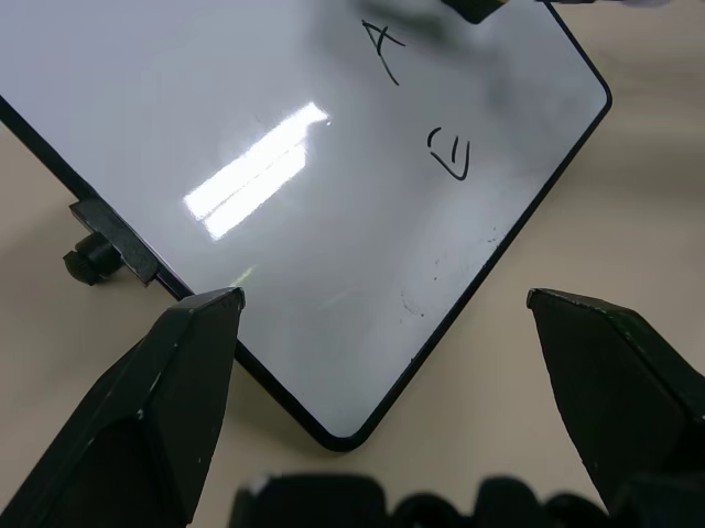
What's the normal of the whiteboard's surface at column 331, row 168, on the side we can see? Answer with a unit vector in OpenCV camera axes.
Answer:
x=0.42, y=-0.18, z=-0.89
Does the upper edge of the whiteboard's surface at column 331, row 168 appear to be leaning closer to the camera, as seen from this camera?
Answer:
no
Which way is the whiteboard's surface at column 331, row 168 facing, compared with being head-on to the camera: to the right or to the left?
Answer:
to the right
